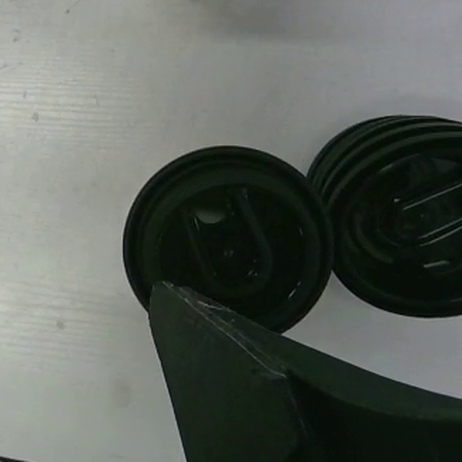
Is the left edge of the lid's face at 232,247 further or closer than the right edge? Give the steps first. Normal (right, down, forward): x=0.18, y=0.19, z=-0.96
Result: closer
